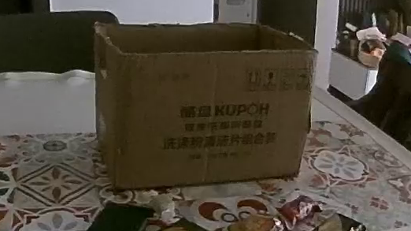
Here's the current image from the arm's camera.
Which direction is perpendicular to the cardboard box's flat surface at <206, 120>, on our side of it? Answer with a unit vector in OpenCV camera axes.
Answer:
(0.33, 0.39, -0.86)
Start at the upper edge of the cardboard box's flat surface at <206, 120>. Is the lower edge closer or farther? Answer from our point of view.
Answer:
farther
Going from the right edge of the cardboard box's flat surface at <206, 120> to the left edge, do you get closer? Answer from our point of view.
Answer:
yes
